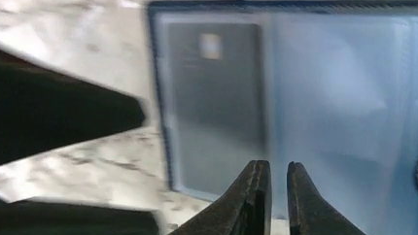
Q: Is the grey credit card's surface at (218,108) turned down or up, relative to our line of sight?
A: down
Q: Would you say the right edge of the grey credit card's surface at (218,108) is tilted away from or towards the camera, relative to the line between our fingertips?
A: towards
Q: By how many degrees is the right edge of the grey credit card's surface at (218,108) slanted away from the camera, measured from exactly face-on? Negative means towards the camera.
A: -40
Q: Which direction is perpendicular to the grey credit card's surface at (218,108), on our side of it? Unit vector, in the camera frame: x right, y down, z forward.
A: [-0.63, 0.27, -0.73]
